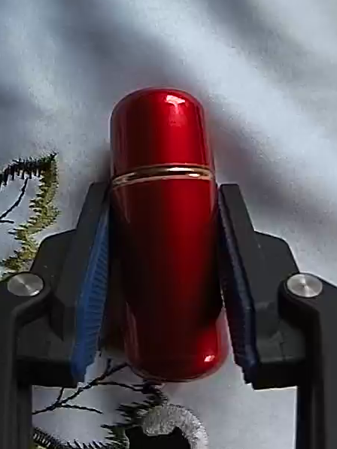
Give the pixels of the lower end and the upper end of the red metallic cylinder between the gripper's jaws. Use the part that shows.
(176,380) and (157,88)
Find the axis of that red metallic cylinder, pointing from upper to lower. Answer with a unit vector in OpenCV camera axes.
x=0.07, y=1.00, z=0.03
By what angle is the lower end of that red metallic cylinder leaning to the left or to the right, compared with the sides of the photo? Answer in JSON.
{"direction": "right", "degrees": 4}
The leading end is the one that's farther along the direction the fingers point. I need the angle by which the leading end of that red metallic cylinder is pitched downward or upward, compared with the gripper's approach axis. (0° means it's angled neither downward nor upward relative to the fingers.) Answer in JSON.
{"direction": "up", "degrees": 58}
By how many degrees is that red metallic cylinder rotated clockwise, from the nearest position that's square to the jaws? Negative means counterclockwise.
-4
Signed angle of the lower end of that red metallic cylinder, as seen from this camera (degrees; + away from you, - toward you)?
3
